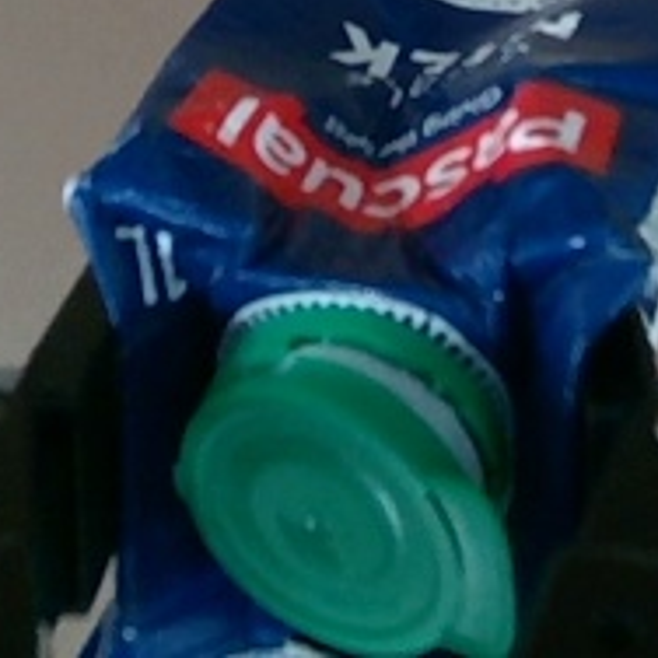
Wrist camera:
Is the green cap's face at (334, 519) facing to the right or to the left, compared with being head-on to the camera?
left

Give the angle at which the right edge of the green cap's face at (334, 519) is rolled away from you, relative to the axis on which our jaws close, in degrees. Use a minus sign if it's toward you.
-19

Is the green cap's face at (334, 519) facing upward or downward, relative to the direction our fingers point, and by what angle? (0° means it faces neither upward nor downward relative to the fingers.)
down by 8 degrees

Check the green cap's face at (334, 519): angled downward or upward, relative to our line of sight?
down

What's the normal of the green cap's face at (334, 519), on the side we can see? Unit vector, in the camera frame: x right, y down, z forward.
x=-0.39, y=0.54, z=-0.74

